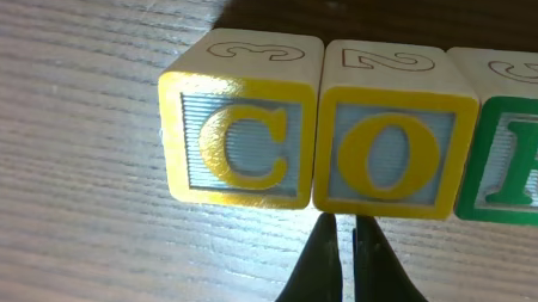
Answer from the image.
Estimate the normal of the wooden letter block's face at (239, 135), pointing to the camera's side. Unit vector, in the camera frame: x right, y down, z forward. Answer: (-0.18, 0.49, -0.85)
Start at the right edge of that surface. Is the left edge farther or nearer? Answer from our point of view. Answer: Farther.
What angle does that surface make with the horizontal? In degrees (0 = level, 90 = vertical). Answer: 2°.
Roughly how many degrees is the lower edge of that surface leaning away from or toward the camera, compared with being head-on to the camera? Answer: Away by 28°.
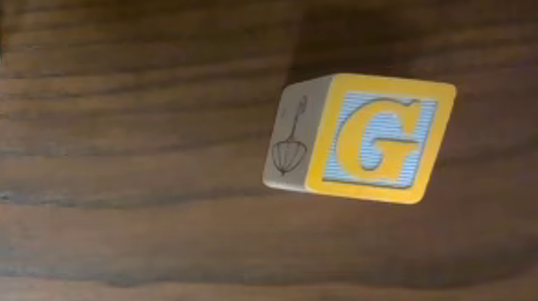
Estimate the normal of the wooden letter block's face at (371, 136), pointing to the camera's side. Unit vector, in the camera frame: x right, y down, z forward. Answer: (0.34, 0.01, -0.94)
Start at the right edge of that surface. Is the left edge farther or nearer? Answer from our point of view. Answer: Nearer.
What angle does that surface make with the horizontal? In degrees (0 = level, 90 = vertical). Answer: 1°.
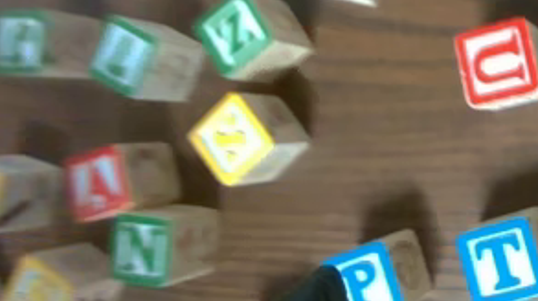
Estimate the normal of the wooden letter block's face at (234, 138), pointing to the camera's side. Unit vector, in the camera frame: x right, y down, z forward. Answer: (-0.60, 0.03, -0.80)
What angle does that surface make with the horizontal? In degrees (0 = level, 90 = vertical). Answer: 1°.
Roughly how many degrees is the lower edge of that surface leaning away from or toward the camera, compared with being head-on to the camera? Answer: Away by 1°.
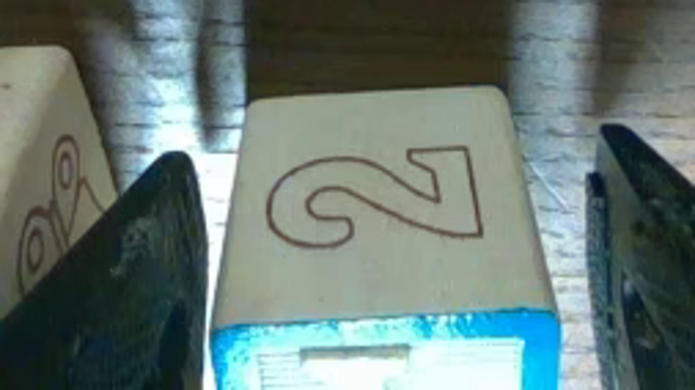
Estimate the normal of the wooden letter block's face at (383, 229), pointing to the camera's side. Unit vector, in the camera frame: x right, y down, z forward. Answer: (-0.07, -0.69, -0.72)
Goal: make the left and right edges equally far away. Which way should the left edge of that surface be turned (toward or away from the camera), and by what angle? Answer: Turn it toward the camera by 3°.
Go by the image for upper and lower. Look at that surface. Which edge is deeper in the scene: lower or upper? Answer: Upper.
